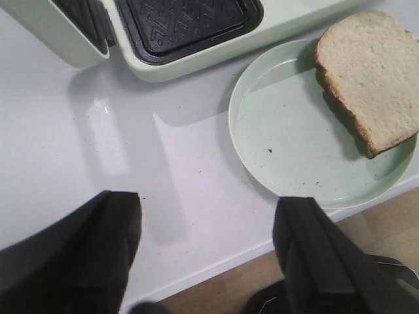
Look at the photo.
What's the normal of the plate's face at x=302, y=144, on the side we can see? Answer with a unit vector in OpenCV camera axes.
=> [-0.03, -0.31, -0.95]
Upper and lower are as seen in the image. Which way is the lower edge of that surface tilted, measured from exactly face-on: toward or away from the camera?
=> toward the camera
